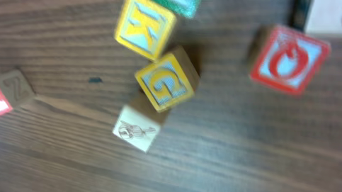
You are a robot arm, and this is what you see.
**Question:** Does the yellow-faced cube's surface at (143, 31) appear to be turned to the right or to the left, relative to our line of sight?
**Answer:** left

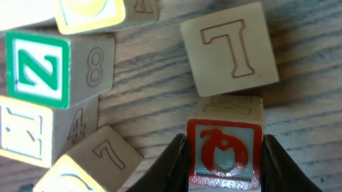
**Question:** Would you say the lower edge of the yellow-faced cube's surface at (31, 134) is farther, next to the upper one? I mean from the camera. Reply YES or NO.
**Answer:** YES

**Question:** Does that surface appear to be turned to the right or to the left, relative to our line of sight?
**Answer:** left

